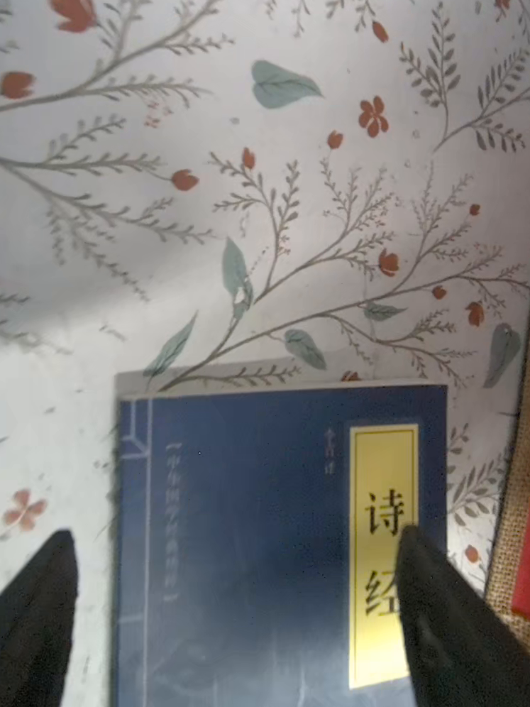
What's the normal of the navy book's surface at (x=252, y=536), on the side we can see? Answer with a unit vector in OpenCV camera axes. [0.40, 0.13, -0.91]
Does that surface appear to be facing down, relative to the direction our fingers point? no
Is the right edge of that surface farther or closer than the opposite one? farther
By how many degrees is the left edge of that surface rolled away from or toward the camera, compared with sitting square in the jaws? toward by 20°
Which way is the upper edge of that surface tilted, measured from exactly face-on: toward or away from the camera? toward
